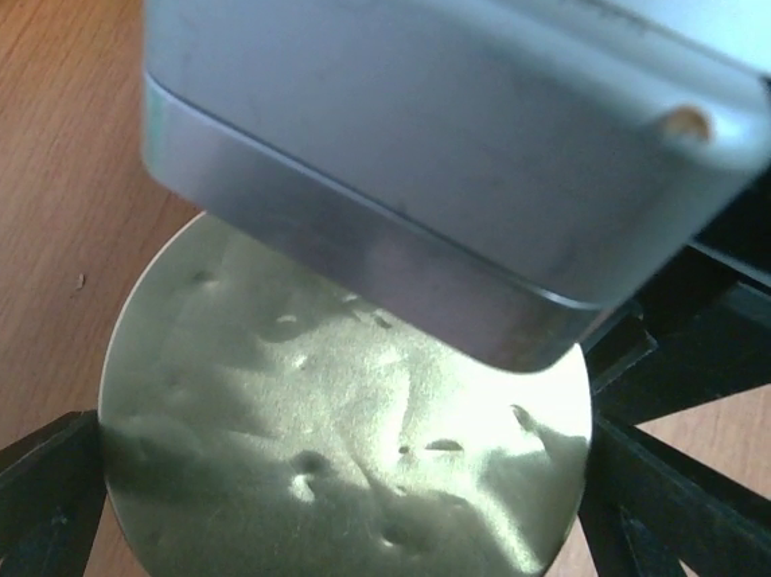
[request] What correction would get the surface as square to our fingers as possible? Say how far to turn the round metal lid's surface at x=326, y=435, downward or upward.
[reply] turn it 40 degrees down
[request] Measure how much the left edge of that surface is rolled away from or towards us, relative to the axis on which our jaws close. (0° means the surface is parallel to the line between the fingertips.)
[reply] 3 degrees away
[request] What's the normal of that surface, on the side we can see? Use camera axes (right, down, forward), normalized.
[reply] (0.02, -0.20, -0.98)
